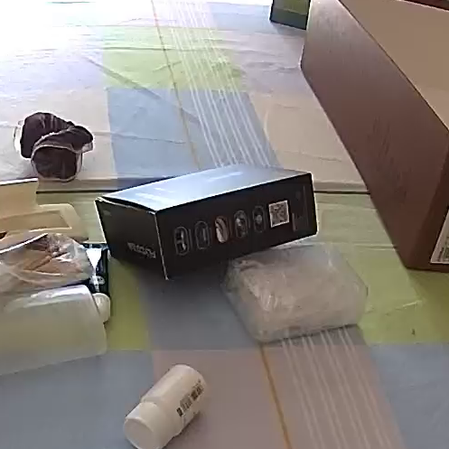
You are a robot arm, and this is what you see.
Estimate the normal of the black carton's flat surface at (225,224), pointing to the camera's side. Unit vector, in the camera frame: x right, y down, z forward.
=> [0.57, 0.09, -0.82]
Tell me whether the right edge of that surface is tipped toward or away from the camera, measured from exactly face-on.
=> Away
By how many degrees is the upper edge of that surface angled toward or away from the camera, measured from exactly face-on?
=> Toward by 6°
